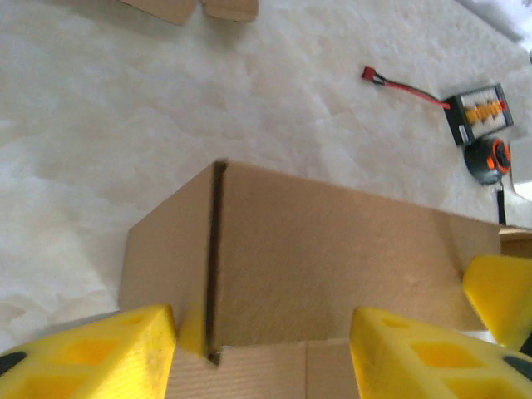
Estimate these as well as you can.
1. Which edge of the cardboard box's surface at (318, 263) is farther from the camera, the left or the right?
Right
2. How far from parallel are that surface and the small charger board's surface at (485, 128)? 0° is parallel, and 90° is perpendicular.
6°
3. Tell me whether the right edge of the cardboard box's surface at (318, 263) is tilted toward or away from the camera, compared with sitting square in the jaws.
Away
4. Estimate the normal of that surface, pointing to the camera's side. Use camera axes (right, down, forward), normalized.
(0.53, -0.26, -0.81)
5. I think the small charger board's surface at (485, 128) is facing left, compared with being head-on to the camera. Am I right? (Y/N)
N
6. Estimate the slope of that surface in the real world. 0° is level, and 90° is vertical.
0°
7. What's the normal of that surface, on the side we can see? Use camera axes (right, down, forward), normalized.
(0.50, -0.17, -0.85)
